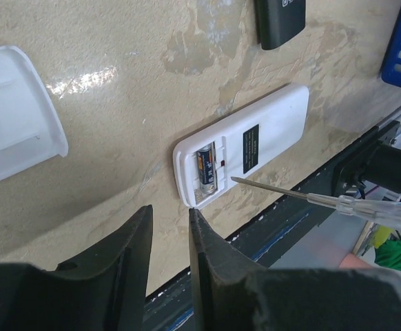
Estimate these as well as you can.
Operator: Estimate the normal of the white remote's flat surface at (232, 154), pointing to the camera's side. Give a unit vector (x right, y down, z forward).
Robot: (0.56, 0.43, -0.71)
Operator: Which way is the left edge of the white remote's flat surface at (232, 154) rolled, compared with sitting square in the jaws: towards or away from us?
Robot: towards
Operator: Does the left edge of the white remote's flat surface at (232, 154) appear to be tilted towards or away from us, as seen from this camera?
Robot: towards
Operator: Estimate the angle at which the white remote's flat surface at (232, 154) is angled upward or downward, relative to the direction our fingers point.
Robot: 18° up
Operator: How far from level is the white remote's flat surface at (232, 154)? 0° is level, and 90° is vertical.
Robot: 7°
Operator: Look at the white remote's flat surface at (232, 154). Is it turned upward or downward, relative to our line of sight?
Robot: down
